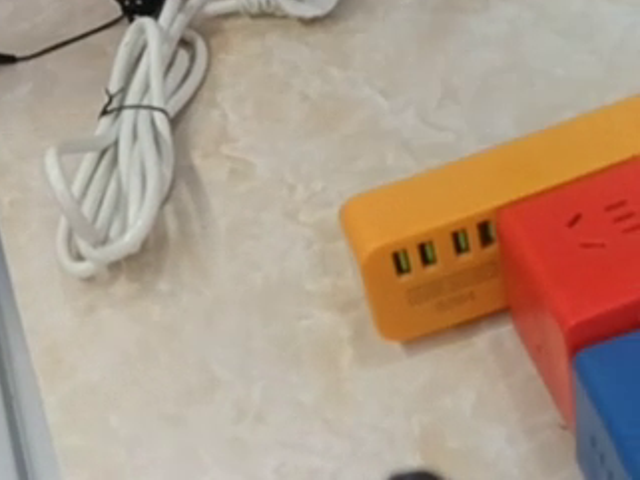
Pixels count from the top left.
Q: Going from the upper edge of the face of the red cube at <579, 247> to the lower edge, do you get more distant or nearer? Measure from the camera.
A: nearer
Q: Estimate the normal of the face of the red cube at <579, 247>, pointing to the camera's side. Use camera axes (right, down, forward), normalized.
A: [-0.16, -0.73, -0.66]
